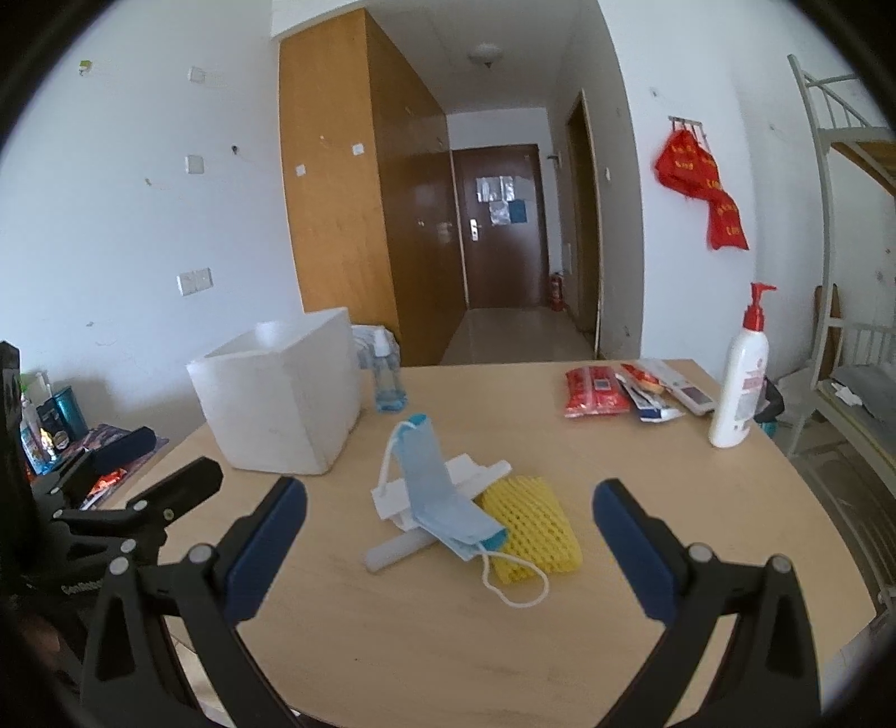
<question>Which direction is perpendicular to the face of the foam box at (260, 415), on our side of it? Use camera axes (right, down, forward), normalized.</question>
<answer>(-0.11, 0.38, -0.92)</answer>
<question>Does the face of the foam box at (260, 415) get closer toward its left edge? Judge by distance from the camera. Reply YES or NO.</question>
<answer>NO</answer>
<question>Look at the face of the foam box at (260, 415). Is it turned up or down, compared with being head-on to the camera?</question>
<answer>Down</answer>
